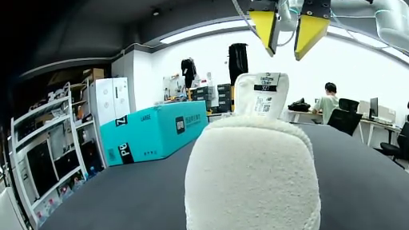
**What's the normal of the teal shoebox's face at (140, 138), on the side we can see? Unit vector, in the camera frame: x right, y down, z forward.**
(-0.32, 0.11, -0.94)

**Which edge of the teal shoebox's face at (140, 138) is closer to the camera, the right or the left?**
right

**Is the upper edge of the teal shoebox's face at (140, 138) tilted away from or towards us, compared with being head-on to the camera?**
towards

